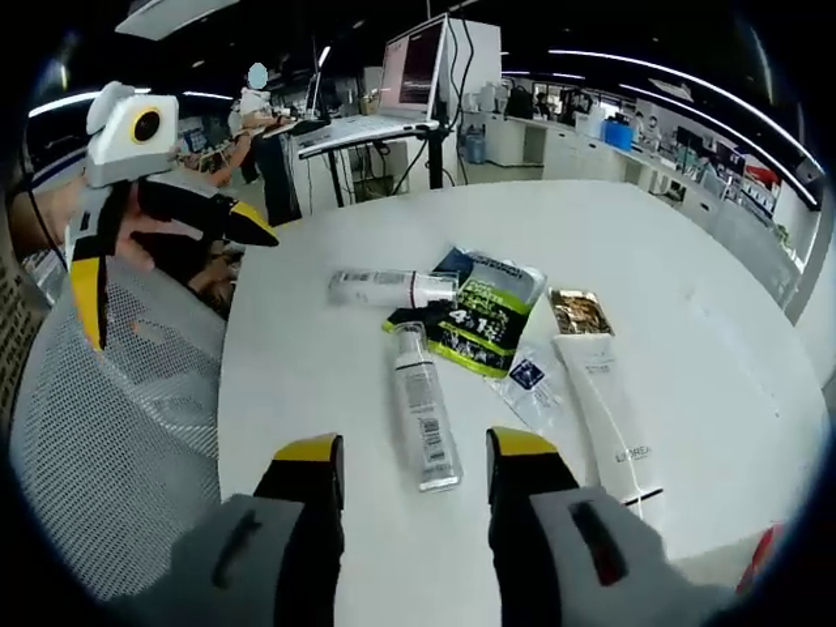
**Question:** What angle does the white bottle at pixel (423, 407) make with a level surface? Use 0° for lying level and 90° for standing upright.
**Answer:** 1°.

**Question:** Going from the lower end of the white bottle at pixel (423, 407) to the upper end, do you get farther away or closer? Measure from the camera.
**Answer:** Farther away.

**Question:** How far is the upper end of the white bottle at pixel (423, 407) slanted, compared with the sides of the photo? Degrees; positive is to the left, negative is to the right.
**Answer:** 11

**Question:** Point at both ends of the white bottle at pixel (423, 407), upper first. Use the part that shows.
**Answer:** (407, 322) and (439, 490)

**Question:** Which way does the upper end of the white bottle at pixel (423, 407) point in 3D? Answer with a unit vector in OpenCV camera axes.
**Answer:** x=-0.16, y=-0.68, z=0.72

